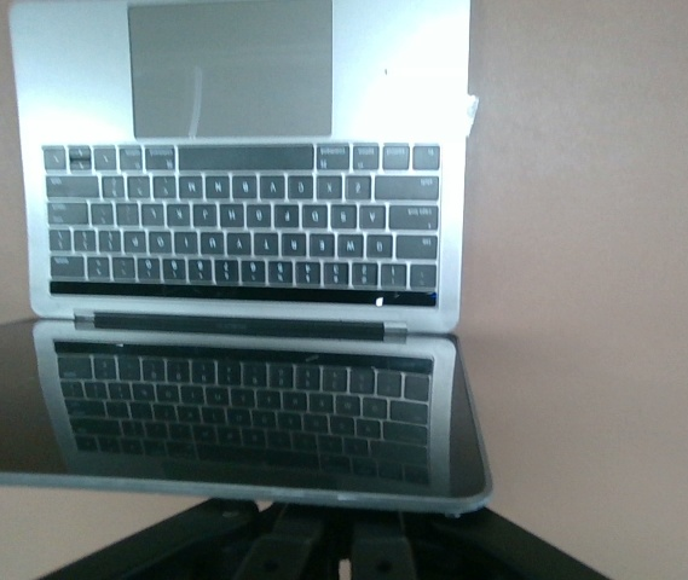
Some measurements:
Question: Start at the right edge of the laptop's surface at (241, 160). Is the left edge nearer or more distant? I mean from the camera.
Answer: more distant

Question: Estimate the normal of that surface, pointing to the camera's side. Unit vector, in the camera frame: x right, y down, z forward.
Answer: x=-0.21, y=0.12, z=-0.97

